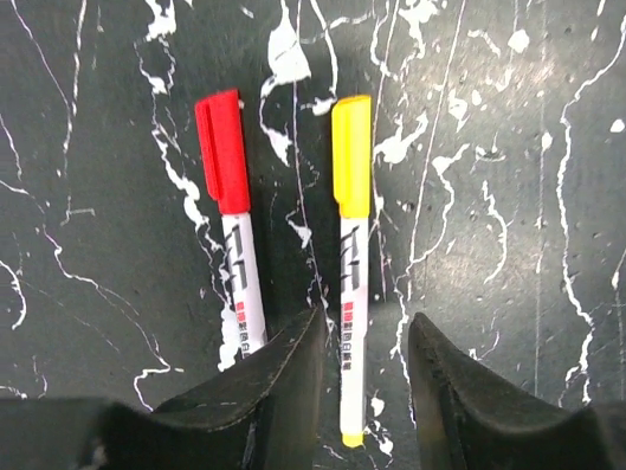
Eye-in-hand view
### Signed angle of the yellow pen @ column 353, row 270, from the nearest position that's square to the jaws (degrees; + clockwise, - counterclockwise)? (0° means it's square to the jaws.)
0

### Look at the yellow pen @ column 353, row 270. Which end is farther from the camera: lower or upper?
Lower.

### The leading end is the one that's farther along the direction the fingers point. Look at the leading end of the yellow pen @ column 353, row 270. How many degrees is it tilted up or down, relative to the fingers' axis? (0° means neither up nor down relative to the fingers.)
Up by 59°.

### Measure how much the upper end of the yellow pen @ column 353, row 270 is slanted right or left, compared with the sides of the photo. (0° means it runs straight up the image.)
Left by 1°.

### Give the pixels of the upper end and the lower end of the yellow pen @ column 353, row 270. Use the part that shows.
column 352, row 96 and column 355, row 446

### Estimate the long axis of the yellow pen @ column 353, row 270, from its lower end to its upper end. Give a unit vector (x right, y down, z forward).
(-0.03, -0.96, -0.27)

